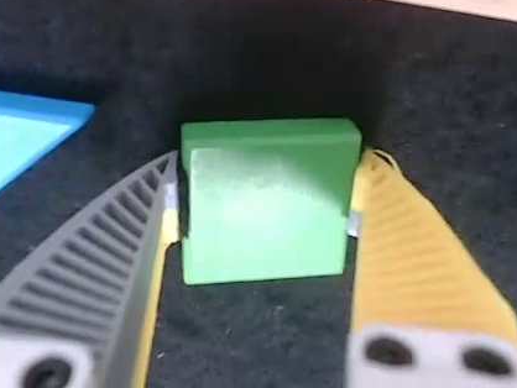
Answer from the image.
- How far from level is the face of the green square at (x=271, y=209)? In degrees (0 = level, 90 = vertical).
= 5°.
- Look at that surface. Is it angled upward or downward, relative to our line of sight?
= Down.
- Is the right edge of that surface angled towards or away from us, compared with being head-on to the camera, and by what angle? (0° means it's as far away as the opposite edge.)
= 6° away.
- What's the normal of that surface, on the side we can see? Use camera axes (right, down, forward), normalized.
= (0.07, 0.60, -0.80)
